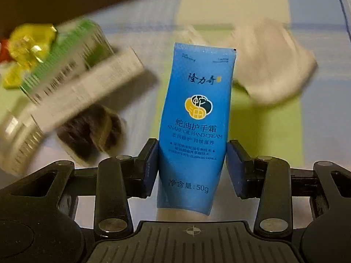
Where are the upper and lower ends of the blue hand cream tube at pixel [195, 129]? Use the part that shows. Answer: [206, 45] and [184, 212]
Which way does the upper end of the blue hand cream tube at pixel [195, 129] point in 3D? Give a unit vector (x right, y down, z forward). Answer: x=0.15, y=-0.94, z=0.29
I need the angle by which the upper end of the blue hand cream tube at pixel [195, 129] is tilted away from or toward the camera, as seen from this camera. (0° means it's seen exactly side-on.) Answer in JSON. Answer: {"direction": "away", "degrees": 20}
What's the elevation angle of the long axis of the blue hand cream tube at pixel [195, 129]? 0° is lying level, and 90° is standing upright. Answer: 3°
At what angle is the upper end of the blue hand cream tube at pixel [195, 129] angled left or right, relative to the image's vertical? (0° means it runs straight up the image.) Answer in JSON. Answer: {"direction": "right", "degrees": 8}
